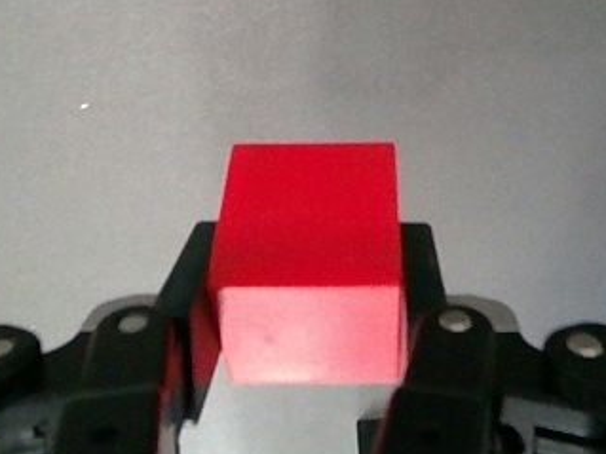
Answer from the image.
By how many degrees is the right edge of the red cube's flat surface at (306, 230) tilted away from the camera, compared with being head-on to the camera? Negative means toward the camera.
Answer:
-4
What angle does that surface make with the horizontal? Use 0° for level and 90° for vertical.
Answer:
89 deg
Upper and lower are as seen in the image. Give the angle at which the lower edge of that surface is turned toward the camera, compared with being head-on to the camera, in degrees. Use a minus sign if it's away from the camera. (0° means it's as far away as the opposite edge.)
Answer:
38
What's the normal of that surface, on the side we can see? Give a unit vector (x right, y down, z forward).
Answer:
[-0.06, -0.62, -0.78]
